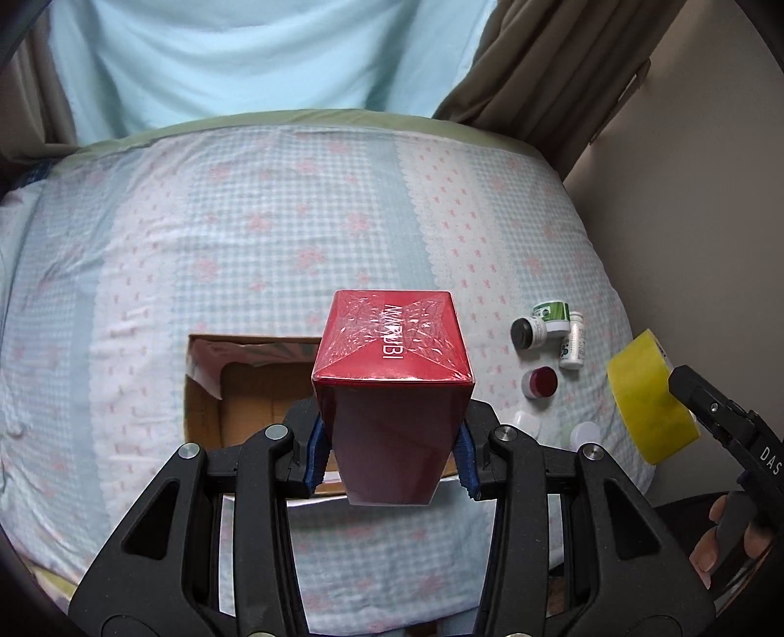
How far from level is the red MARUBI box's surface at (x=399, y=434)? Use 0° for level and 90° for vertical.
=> 54°
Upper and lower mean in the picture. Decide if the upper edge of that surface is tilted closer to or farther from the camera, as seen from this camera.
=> closer to the camera
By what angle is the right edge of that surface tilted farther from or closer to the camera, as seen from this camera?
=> farther from the camera by 3°
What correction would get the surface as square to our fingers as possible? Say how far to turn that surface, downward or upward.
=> turn it upward by 15°
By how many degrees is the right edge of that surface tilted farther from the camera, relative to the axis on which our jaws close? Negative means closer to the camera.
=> 0
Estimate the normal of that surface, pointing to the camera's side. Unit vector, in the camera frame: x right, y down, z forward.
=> (0.01, 0.56, -0.83)
